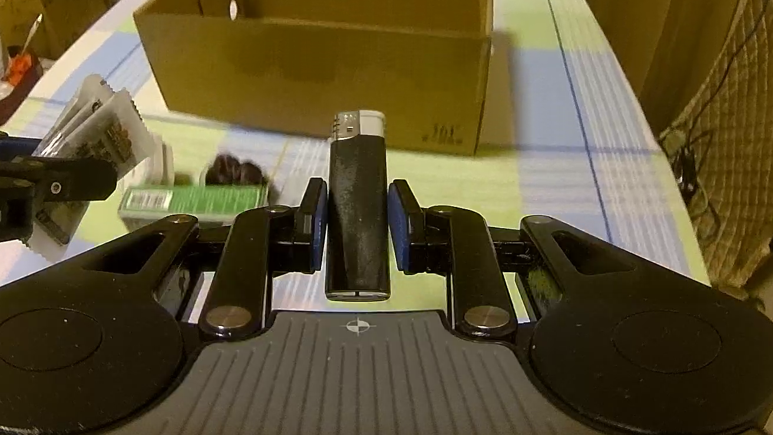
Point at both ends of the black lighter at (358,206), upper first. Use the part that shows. (357,110) and (359,300)
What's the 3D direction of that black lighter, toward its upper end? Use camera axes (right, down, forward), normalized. x=-0.04, y=-0.88, z=0.47
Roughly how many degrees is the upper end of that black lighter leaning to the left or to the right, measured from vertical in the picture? 0°
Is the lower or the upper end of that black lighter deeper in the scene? Upper
